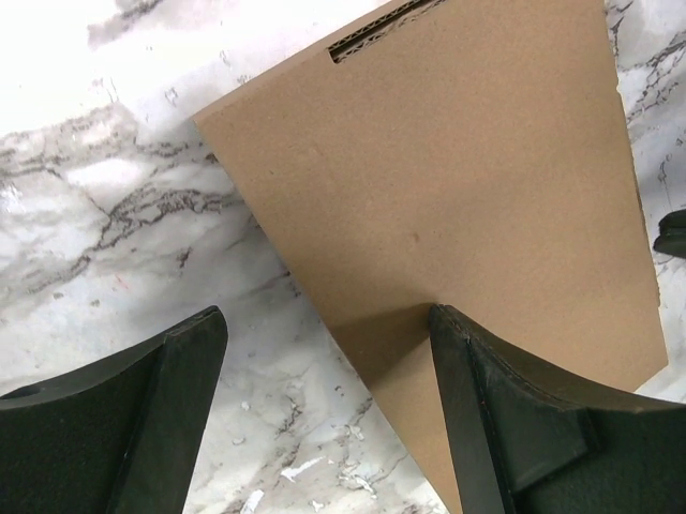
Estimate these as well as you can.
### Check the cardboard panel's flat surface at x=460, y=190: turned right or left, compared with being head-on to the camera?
Right

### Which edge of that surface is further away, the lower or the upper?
Lower

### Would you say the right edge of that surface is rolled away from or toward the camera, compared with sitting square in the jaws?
Away

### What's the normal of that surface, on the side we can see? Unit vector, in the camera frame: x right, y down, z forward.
x=0.31, y=0.31, z=-0.90

